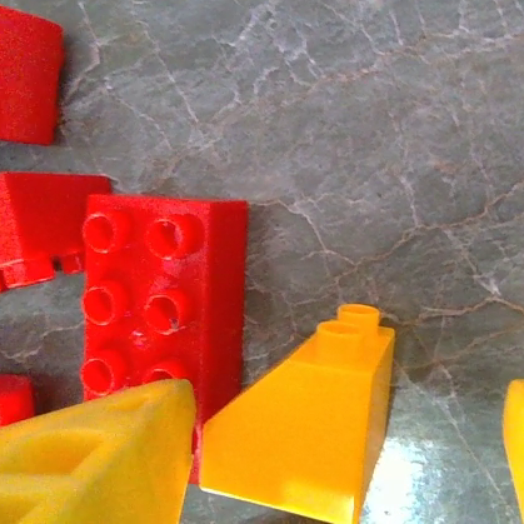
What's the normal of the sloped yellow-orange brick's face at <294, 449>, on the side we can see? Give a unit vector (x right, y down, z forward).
(-0.40, 0.10, -0.91)
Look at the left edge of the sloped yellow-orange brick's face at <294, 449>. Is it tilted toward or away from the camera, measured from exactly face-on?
Away from the camera
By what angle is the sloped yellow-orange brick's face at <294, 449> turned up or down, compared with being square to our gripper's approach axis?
Up by 25°
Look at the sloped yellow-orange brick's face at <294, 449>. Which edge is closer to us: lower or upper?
The upper edge
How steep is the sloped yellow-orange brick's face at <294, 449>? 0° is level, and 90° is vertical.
2°
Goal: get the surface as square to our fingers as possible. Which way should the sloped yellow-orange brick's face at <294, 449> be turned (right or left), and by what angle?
Turn it right by 15°
